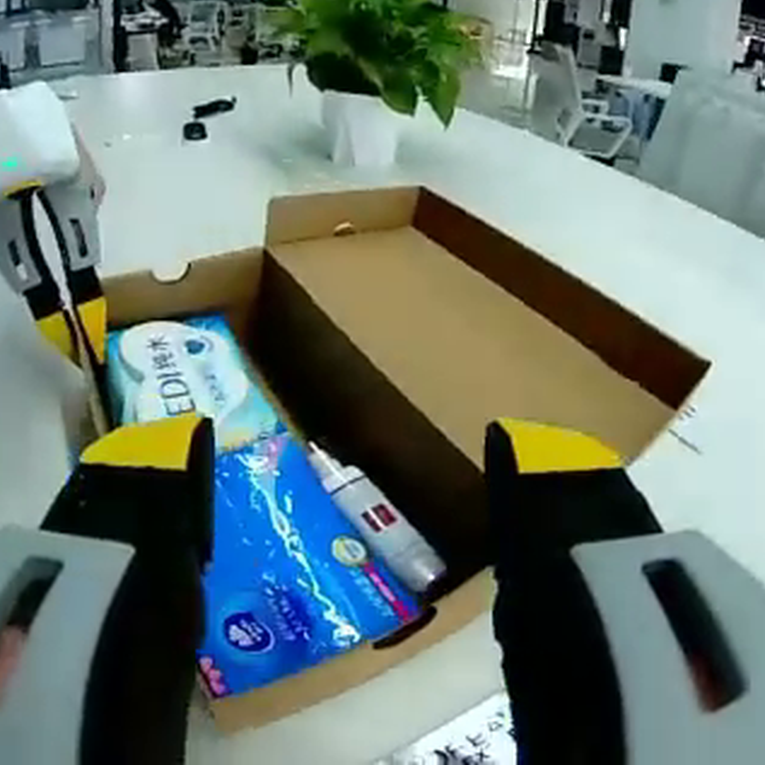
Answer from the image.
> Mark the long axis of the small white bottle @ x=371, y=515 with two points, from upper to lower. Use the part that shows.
x=311, y=443 and x=434, y=584
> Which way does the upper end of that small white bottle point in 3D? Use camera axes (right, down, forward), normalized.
(-0.60, -0.58, 0.56)
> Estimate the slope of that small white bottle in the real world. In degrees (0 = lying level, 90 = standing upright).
1°.
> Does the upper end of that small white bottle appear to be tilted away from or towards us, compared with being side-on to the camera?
Away from us.
